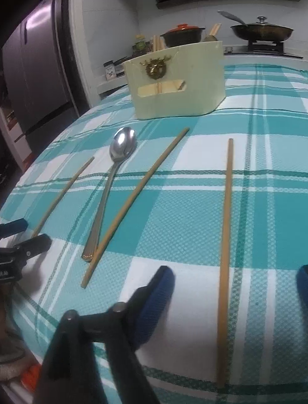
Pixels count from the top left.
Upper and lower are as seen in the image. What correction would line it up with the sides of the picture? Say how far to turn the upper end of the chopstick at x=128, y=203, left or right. turn it 34° left
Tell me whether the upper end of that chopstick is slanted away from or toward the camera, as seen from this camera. away
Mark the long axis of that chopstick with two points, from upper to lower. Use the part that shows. x=188, y=127 and x=82, y=287
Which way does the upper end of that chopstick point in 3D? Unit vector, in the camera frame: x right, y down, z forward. (0.47, -0.73, 0.50)
